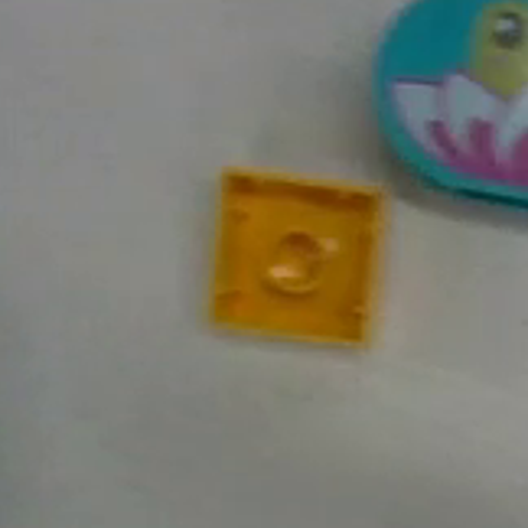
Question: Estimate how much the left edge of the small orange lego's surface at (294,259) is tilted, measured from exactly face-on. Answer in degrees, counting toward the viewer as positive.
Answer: -12

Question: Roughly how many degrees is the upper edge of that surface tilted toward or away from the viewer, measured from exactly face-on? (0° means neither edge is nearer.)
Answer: 2° away

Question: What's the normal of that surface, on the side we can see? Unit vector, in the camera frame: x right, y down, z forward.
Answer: [-0.23, -0.03, -0.97]

